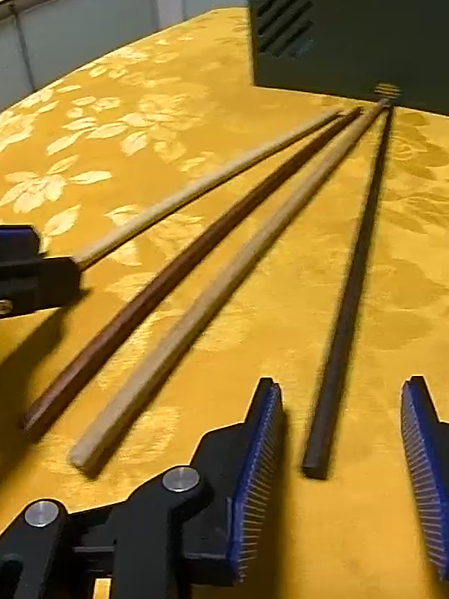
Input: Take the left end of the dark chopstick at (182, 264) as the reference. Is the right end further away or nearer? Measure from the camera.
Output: Further away.
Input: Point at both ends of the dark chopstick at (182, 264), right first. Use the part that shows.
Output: (359, 110) and (23, 433)
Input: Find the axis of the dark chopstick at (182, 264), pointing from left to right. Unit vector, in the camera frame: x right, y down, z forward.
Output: x=0.57, y=-0.63, z=0.52
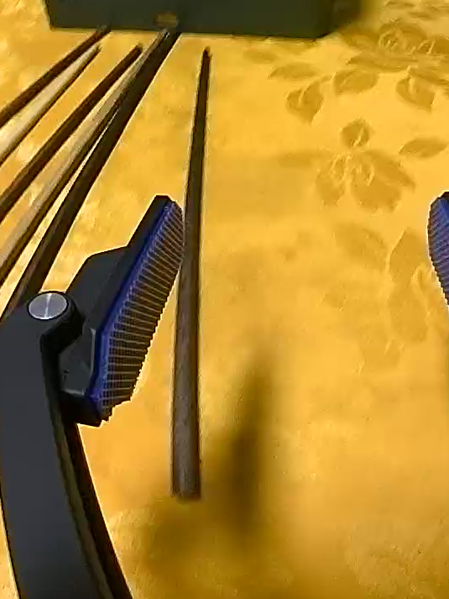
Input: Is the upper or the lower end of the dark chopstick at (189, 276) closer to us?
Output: Lower.
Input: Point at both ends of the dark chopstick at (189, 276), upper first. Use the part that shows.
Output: (206, 49) and (187, 499)
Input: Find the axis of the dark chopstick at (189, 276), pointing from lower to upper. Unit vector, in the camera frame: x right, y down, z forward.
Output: x=0.00, y=-0.85, z=0.53
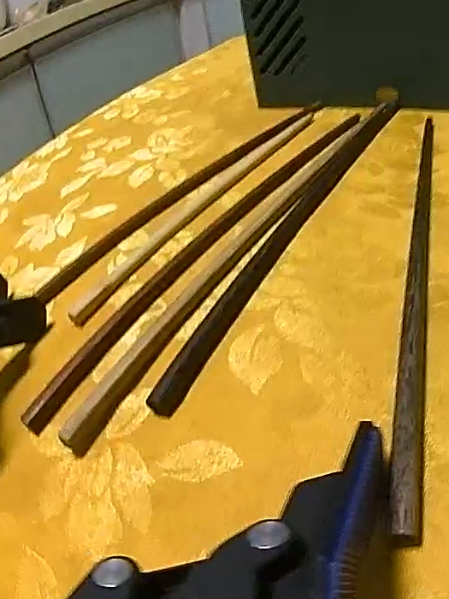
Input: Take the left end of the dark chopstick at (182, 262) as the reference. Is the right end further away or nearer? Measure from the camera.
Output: Further away.
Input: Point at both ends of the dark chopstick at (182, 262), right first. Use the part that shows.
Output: (358, 115) and (27, 427)
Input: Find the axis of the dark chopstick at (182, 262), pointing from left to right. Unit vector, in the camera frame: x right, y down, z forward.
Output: x=0.60, y=-0.62, z=0.52
